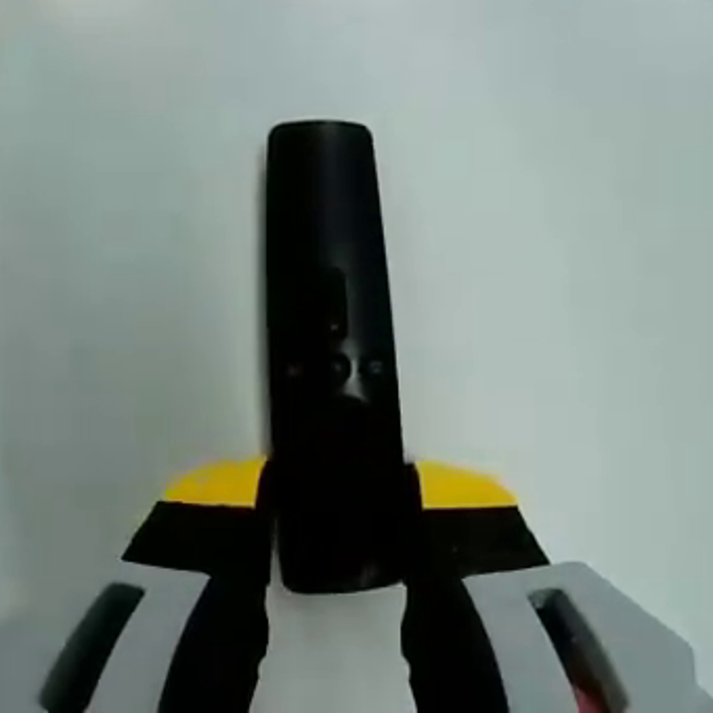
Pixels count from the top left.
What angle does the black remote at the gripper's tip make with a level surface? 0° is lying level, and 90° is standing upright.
2°

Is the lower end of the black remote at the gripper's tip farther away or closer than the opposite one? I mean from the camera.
Closer

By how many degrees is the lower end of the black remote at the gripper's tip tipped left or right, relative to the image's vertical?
3° right

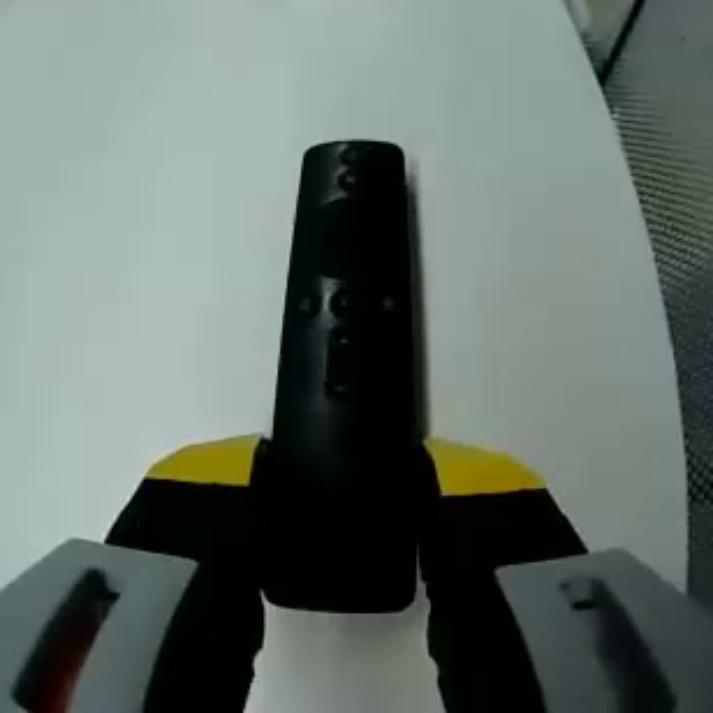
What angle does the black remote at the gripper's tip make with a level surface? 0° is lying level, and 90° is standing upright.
3°

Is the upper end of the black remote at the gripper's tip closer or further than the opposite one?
Further

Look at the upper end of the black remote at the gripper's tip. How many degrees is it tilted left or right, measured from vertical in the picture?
2° right

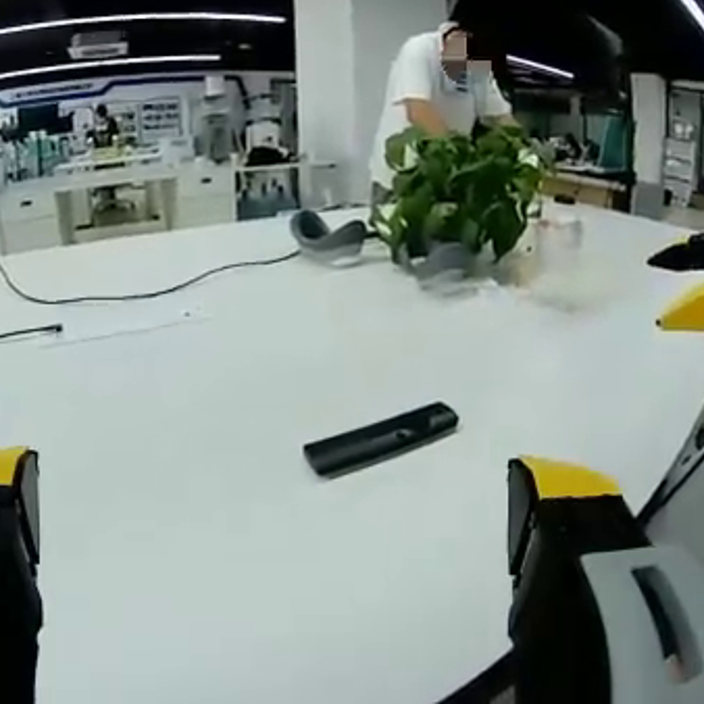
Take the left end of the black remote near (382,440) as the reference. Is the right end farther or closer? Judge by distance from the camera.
Farther

